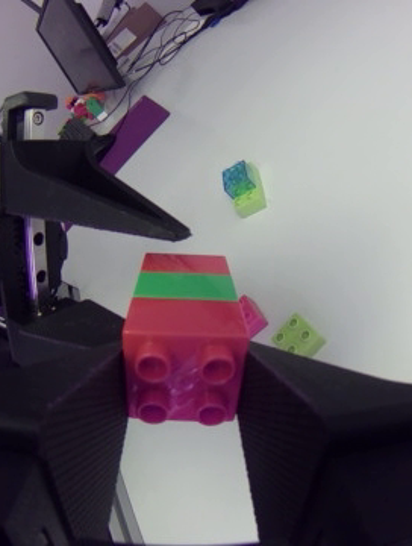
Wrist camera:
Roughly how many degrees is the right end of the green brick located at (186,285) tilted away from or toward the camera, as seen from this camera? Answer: Away from the camera by 3°
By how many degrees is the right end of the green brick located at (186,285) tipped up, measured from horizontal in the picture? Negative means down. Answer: -3
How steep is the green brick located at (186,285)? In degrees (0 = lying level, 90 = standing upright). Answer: 44°
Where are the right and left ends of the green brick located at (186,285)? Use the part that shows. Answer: (237,288) and (134,283)
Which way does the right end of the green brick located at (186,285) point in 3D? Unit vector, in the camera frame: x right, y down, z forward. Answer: [0.99, 0.05, 0.11]
